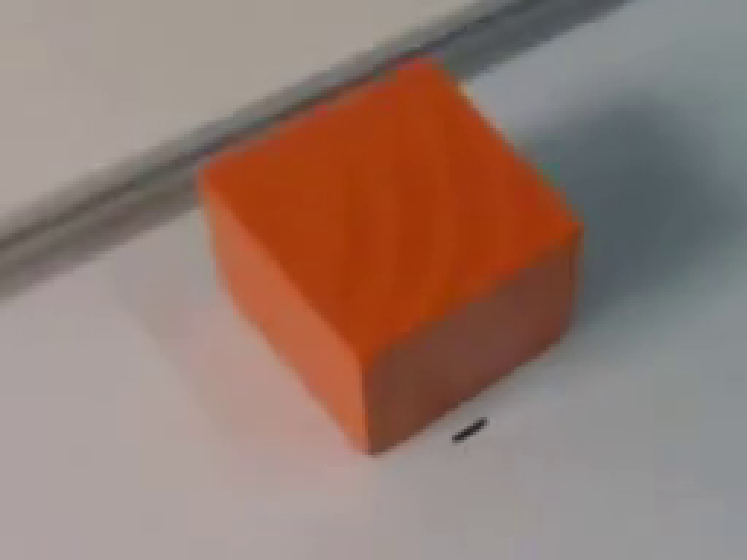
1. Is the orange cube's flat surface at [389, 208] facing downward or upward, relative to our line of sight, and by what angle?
32 degrees upward.
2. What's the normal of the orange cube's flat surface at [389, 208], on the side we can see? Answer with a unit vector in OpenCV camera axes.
(-0.05, -0.50, -0.86)
